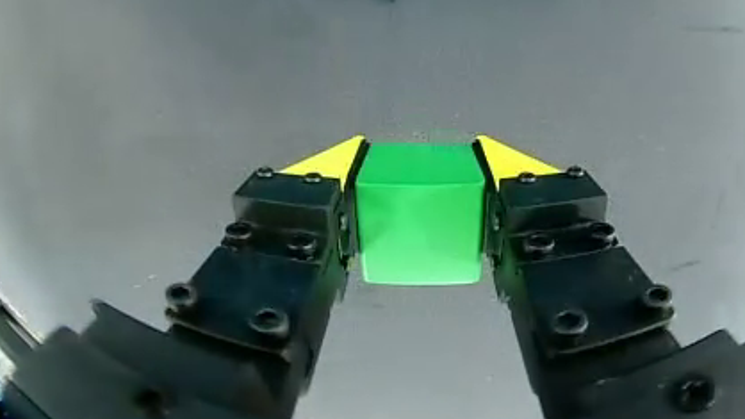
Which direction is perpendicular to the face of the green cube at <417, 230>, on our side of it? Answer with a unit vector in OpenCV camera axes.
(-0.13, 0.45, -0.88)
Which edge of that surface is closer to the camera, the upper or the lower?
upper
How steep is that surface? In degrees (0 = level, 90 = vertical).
3 degrees
